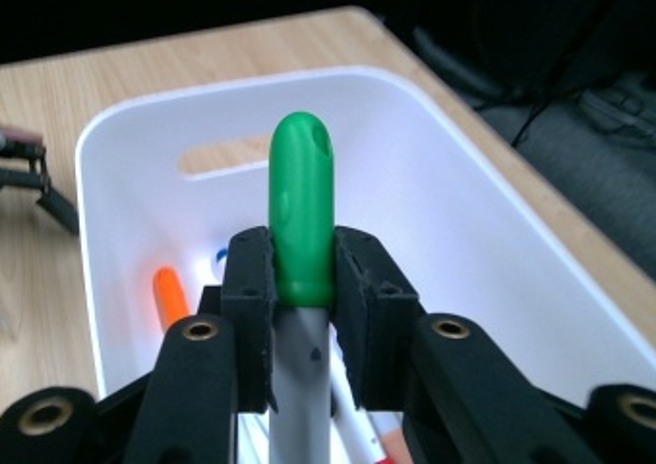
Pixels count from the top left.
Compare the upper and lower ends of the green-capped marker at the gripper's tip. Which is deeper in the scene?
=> upper
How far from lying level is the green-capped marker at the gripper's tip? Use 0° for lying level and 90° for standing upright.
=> 20 deg
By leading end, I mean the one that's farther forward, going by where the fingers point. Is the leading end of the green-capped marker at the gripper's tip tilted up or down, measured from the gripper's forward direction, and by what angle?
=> up by 57 deg
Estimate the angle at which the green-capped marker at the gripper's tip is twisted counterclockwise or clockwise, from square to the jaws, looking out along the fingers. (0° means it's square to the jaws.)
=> clockwise by 1 deg
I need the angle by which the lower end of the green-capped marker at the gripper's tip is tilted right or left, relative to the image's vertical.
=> 0 deg
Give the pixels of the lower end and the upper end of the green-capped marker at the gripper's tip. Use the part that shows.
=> [302, 306] and [302, 112]
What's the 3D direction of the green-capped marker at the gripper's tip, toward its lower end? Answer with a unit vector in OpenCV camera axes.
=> x=0.02, y=0.97, z=-0.25
